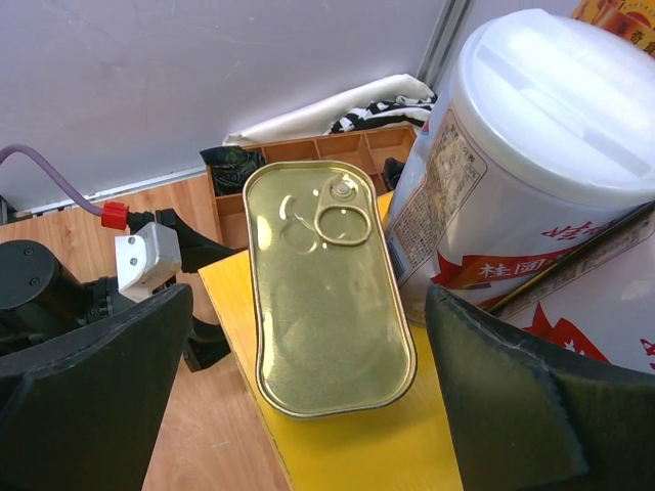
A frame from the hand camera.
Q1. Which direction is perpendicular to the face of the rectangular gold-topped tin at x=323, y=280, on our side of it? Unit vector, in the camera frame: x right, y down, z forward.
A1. [0.10, -0.43, -0.90]

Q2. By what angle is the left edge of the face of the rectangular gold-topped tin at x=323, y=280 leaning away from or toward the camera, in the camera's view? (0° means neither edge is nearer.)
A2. toward by 6°

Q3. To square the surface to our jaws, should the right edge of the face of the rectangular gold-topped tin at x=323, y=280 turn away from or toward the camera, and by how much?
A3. turn it toward the camera by 5°

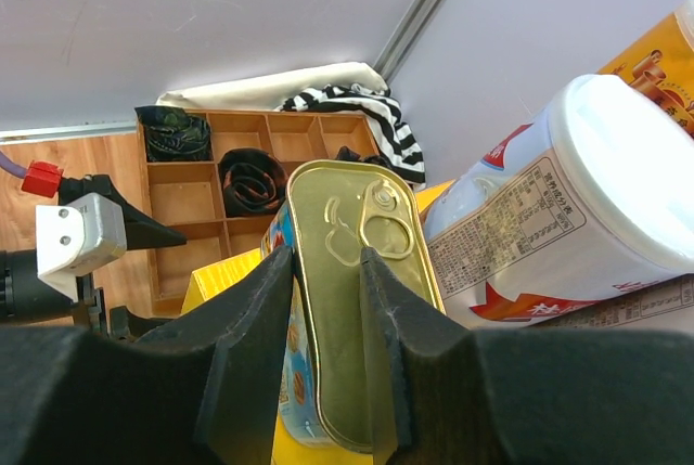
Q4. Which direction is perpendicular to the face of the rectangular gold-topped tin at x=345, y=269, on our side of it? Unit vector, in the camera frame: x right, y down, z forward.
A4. [0.38, -0.41, -0.83]

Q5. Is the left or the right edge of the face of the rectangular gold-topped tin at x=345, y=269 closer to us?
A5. left

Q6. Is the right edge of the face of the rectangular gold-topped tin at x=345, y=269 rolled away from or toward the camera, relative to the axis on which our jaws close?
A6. away

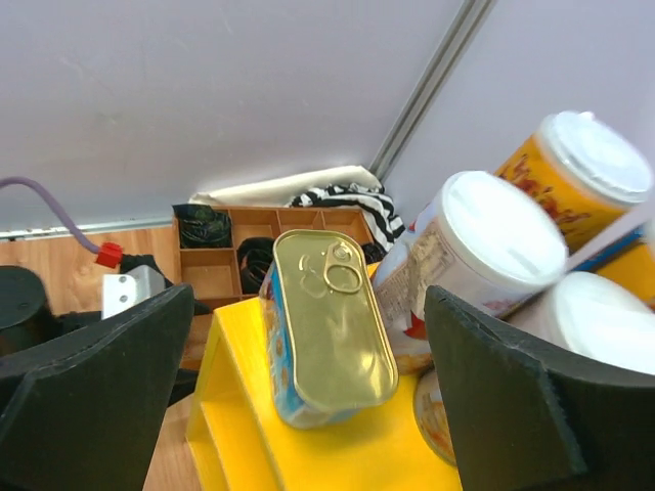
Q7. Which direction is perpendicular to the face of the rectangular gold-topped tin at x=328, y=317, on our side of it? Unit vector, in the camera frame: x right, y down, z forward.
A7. [0.32, -0.56, -0.77]

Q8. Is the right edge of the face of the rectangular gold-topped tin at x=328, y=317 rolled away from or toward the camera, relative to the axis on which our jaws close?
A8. away

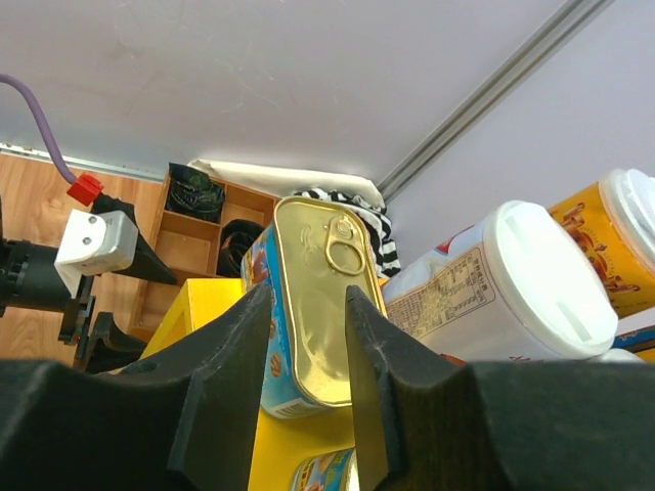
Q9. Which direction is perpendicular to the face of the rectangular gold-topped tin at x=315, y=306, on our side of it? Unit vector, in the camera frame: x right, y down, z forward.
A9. [0.49, -0.46, -0.74]

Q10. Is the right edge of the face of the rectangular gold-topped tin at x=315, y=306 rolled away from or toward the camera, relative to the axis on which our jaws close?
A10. away

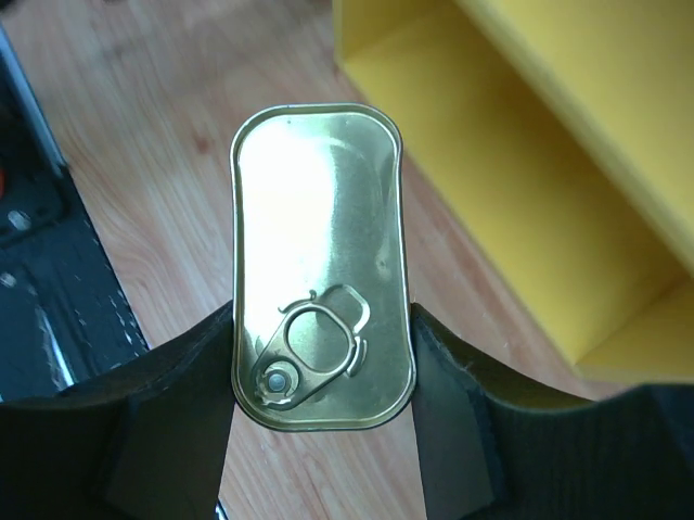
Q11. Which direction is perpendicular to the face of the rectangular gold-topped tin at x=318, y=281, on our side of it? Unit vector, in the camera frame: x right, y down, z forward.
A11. [0.01, -0.20, -0.98]

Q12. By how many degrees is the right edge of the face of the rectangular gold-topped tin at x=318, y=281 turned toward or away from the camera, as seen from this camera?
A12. toward by 4°

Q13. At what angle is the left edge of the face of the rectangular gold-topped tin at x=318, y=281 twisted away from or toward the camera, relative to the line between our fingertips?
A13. 0°

